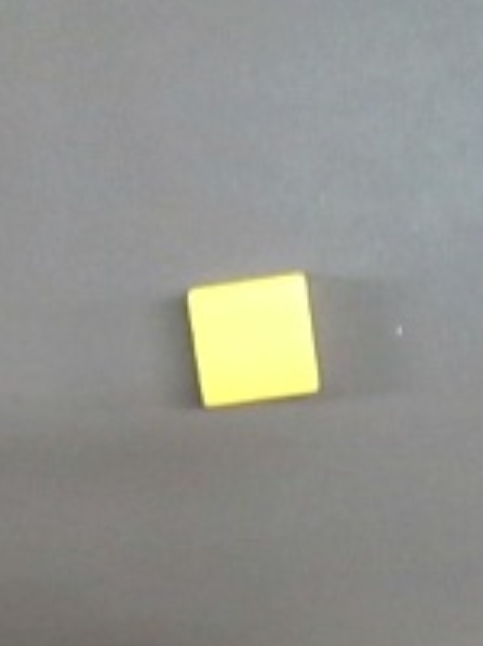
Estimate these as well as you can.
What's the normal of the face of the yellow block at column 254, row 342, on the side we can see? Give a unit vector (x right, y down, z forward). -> [-0.09, -0.01, -1.00]
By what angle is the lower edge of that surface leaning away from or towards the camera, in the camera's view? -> away by 1°
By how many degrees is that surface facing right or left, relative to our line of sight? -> left by 5°
